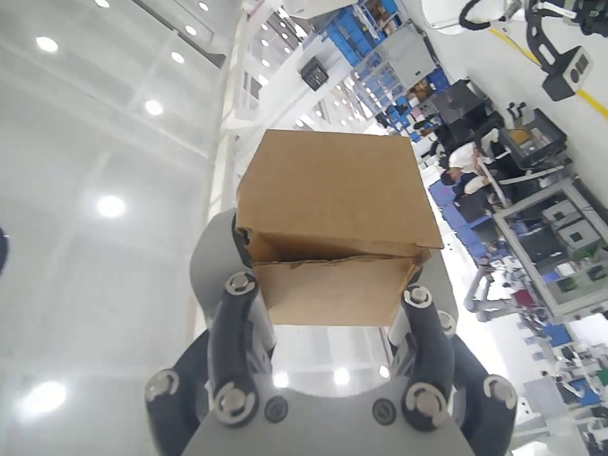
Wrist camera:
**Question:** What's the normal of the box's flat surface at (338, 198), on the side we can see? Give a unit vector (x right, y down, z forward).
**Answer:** [-0.04, -0.64, -0.76]

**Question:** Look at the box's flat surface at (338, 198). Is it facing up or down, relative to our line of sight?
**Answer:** Up

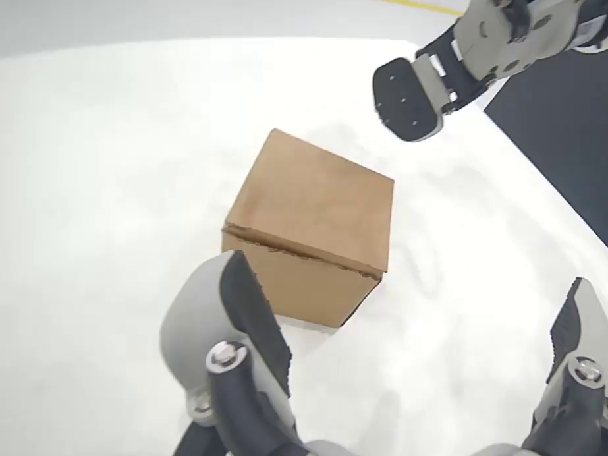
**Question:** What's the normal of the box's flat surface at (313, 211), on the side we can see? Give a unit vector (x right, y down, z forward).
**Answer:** [0.23, -0.59, -0.77]

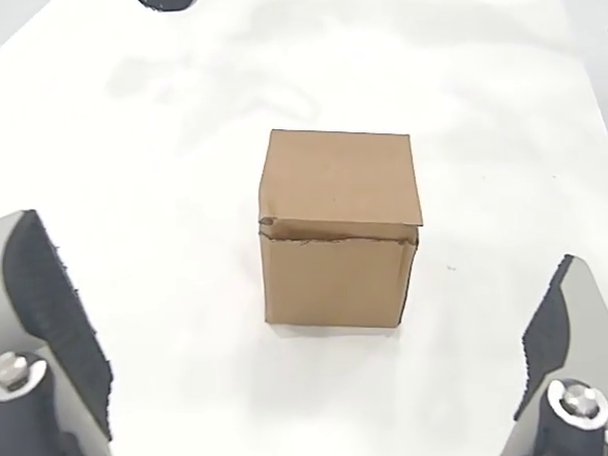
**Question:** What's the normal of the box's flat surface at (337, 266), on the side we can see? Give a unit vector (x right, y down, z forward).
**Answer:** [-0.04, 0.70, -0.72]

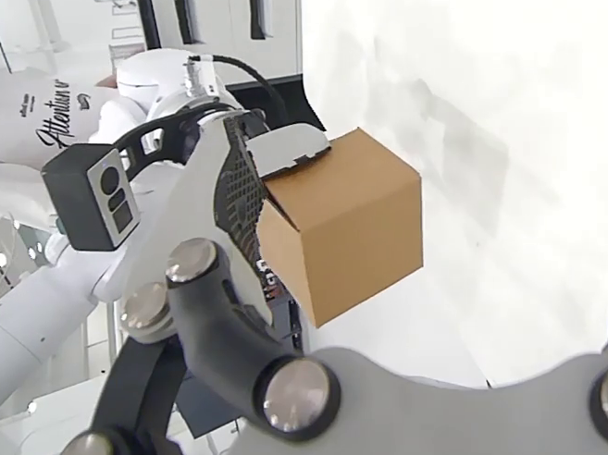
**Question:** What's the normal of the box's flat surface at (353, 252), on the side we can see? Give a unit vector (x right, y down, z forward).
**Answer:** [0.38, 0.54, -0.75]

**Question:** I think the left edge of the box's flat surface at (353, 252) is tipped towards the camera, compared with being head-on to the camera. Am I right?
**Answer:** Yep

